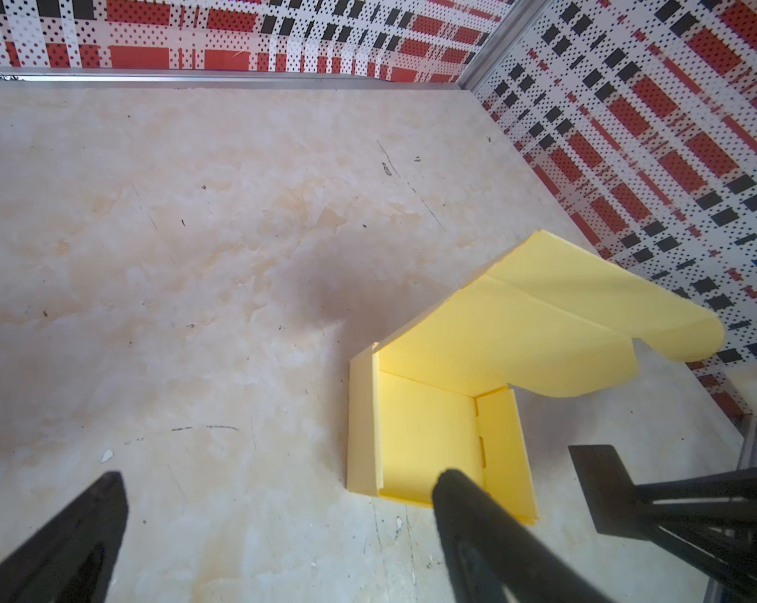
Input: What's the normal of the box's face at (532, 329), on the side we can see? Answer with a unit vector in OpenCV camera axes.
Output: (0.05, 0.84, -0.55)
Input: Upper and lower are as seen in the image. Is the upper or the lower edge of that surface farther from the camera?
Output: Lower.
